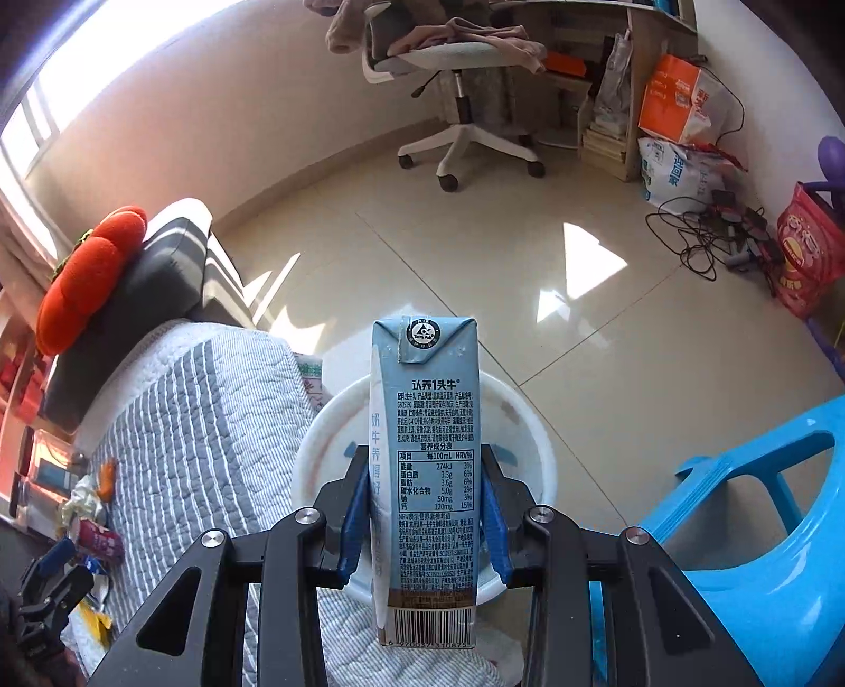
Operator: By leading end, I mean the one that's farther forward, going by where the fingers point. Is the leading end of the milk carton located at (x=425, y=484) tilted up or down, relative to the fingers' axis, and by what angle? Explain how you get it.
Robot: Ends: upper (x=425, y=316); lower (x=425, y=649)
Axis, lower to upper (right, down, forward): [0.00, -0.96, 0.28]
Fingers: [0.00, -0.17, 0.98]
Result: up by 64°
